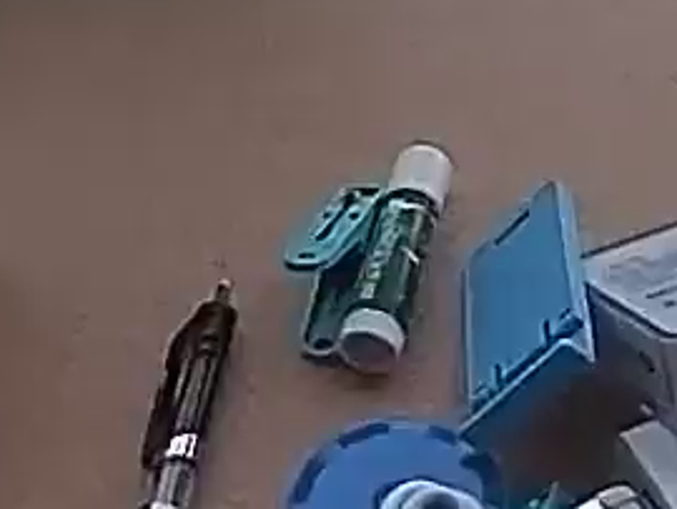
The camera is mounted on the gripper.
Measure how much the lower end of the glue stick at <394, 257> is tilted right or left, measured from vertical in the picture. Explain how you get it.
Ends: lower <360, 371>; upper <429, 144>
Result: left by 17 degrees
